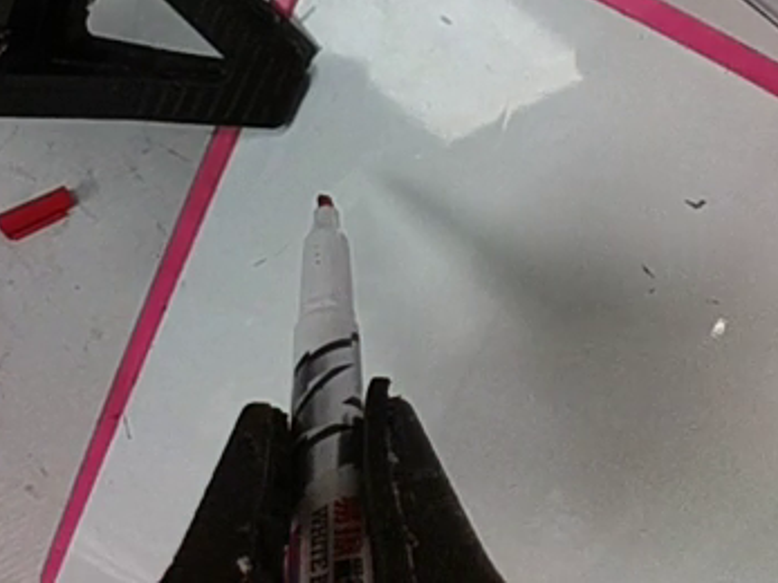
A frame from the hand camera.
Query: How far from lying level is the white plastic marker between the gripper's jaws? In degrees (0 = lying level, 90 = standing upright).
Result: 25°
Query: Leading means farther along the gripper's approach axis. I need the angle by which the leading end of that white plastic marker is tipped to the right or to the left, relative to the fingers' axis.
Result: 0°
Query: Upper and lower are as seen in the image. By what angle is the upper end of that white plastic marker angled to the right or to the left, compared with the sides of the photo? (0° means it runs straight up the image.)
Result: 0°
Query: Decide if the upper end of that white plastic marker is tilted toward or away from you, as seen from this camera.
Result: away
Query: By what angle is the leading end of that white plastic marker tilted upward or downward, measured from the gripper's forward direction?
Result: 5° down
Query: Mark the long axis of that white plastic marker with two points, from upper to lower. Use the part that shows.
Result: column 325, row 196 and column 327, row 582
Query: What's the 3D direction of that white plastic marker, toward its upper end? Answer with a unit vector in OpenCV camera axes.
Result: (-0.07, -0.64, 0.77)
